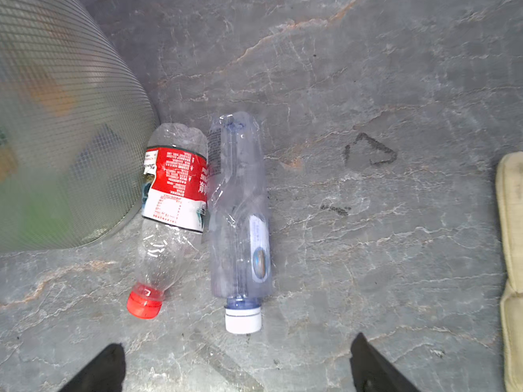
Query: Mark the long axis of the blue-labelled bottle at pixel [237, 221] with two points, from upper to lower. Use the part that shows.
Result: [232, 112] and [243, 333]
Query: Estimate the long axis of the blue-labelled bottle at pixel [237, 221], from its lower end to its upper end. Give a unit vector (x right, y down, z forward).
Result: [-0.07, -0.98, 0.16]
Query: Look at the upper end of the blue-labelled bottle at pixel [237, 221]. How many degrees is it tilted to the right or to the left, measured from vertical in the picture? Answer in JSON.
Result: {"direction": "left", "degrees": 3}
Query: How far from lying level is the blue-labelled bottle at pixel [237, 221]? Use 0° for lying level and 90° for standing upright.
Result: 2°.
